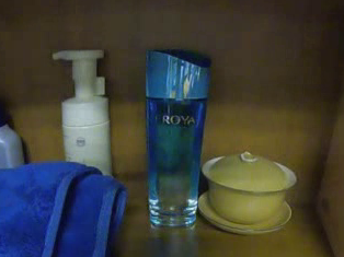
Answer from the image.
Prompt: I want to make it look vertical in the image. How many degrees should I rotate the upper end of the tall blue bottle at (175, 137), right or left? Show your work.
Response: Ends: upper (182, 50); lower (171, 226)
Result: turn it left by 4 degrees

